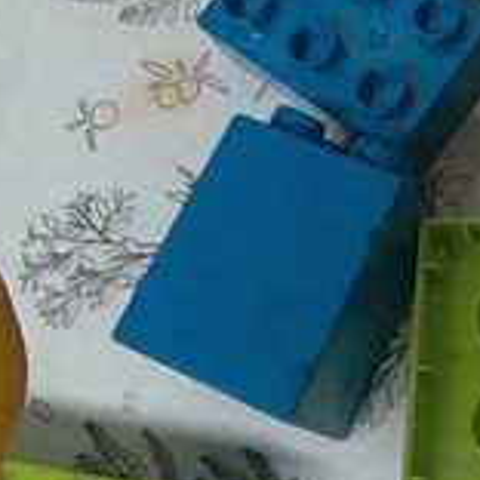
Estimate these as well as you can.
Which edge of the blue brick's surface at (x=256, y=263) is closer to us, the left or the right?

Right.

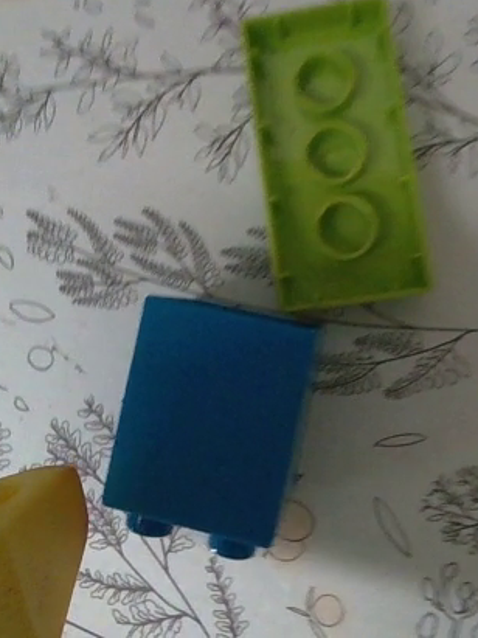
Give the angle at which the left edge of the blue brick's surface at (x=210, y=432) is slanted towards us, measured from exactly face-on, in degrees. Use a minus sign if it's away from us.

-13

